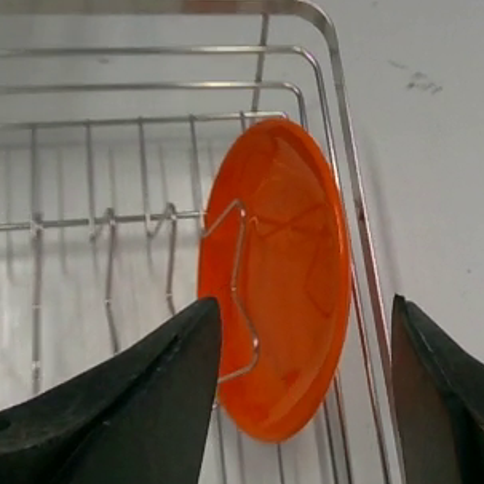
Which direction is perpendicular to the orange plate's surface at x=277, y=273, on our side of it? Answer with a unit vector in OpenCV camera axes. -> (-0.87, -0.02, -0.49)
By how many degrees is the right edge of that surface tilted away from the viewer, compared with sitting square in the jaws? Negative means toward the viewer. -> -52
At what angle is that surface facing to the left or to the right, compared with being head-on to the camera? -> 57° left
